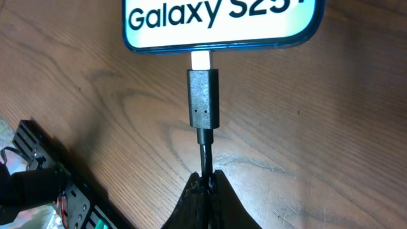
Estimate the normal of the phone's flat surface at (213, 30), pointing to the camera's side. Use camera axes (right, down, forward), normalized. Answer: [-0.36, 0.10, -0.93]
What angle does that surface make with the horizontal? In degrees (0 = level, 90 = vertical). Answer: 11 degrees
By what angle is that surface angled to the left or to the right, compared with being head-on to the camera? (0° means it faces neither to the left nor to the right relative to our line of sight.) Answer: left by 19 degrees
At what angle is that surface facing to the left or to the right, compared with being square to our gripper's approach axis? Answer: left by 22 degrees
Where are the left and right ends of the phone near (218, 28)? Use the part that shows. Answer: (122, 30) and (320, 28)
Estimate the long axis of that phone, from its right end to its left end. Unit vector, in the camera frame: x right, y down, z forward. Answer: [-0.93, -0.13, 0.34]
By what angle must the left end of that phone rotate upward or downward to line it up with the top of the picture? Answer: turn it up by 1 degree
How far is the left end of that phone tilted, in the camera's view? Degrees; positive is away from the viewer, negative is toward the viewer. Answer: 21
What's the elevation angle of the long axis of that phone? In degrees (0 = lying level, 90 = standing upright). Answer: 6 degrees
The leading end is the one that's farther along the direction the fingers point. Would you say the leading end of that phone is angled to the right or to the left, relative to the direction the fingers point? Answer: left
